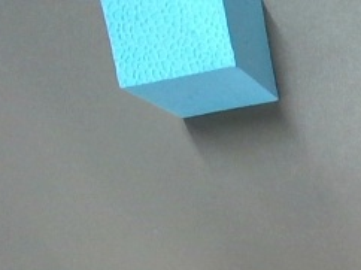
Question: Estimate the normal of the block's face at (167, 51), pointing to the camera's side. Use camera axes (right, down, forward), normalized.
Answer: [-0.43, -0.14, -0.89]

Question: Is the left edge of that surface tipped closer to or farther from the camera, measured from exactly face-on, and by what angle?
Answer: 27° farther.

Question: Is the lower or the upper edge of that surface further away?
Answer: Upper.

